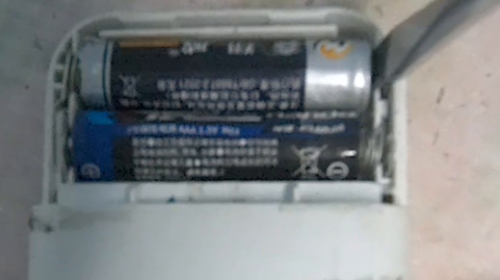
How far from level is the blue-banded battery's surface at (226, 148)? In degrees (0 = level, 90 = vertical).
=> 5 degrees
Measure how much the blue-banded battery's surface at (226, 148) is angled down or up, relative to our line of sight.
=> 11 degrees up
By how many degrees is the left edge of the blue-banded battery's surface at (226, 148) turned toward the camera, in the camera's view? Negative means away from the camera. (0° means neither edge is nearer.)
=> -2
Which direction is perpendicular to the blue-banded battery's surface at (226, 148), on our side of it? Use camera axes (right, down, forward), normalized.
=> (0.00, -0.20, -0.98)
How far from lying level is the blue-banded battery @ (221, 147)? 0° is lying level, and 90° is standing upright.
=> 5 degrees
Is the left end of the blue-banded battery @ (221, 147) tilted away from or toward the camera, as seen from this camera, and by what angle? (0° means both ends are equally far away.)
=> 3 degrees away from the camera
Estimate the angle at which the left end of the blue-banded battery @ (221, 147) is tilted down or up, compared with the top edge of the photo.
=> 0 degrees
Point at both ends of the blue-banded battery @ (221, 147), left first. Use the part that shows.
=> (70, 146) and (374, 148)
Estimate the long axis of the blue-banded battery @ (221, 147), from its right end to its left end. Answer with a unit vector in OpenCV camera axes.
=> (-1.00, -0.01, 0.00)
